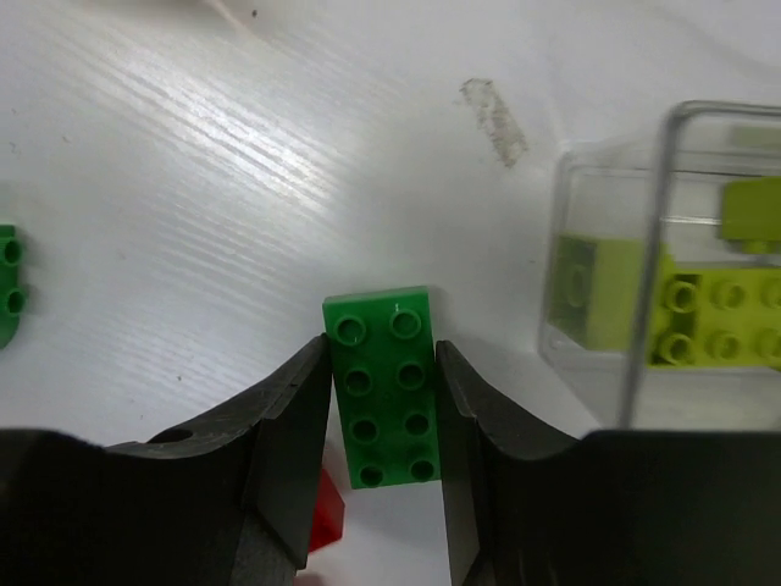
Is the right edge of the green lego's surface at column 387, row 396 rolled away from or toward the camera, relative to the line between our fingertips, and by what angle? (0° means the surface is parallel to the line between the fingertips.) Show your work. Normal (right, down, forward): (-0.01, 0.16, -0.99)
Line between the fingertips: (1.00, 0.00, -0.03)
Result: away from the camera by 1 degree
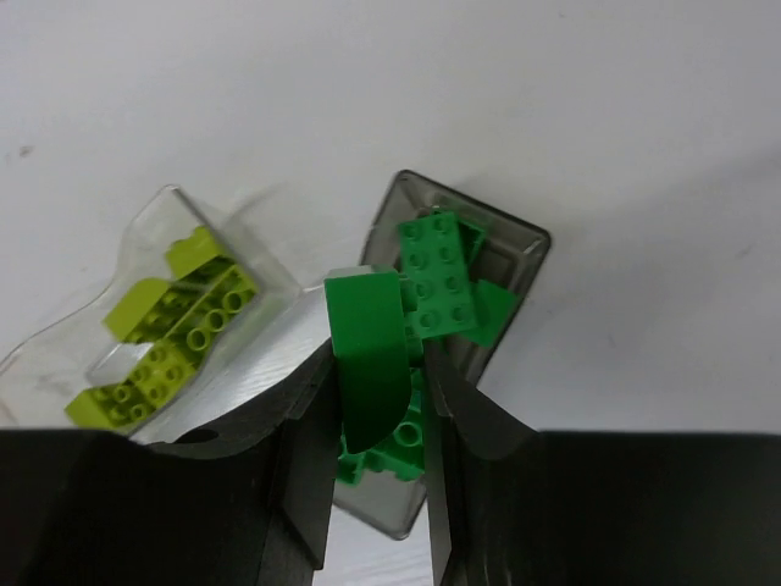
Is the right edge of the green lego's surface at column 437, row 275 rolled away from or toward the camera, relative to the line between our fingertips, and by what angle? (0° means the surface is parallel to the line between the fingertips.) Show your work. Normal (right, down, forward): (-0.27, -0.19, -0.94)
Line between the fingertips: (1.00, 0.00, -0.03)
Result: toward the camera by 14 degrees
